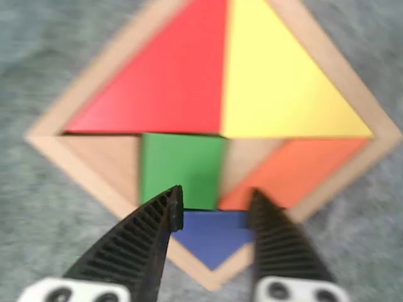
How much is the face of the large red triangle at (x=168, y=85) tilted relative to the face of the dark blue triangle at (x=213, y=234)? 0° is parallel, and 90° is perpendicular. 3 deg.
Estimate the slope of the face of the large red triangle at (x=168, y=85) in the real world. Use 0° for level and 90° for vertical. 1 deg.
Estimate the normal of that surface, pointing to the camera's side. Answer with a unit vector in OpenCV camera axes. x=0.02, y=0.26, z=-0.97
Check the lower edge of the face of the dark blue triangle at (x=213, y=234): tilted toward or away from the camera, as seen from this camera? Away.
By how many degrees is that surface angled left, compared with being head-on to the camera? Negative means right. -7
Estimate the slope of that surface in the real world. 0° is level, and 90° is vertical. 3 deg.
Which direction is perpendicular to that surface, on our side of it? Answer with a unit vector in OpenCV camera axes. x=0.07, y=0.29, z=-0.95
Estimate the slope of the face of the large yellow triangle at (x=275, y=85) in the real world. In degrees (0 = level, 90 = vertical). 1 deg.
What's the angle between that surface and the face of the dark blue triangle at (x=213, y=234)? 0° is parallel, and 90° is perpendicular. 3 deg.
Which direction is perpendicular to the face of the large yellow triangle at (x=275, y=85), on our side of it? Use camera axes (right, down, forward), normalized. x=0.02, y=0.28, z=-0.96
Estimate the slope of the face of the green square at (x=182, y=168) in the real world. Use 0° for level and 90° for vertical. 1 deg.
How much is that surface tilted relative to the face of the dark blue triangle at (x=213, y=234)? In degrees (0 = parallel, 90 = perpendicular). 3 deg.
